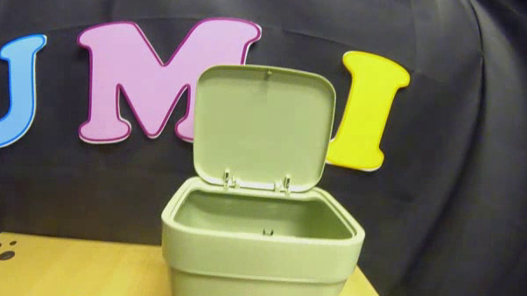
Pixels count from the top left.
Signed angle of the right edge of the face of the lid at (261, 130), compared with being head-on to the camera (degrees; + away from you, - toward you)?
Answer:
6
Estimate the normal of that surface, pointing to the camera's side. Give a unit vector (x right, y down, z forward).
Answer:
x=0.12, y=0.16, z=-0.98
